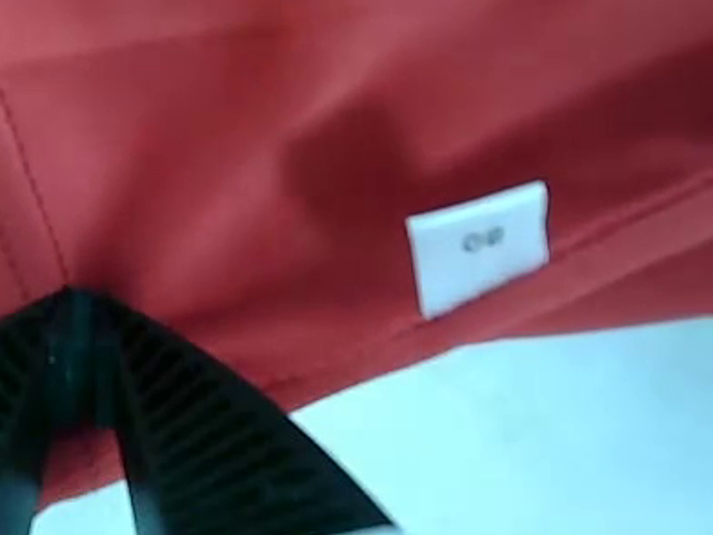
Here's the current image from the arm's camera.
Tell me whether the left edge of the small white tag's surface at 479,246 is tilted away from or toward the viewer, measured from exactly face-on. toward
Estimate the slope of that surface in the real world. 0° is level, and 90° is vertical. 2°
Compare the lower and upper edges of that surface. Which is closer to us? upper
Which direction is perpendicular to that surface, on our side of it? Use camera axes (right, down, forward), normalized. [0.26, 0.38, -0.89]
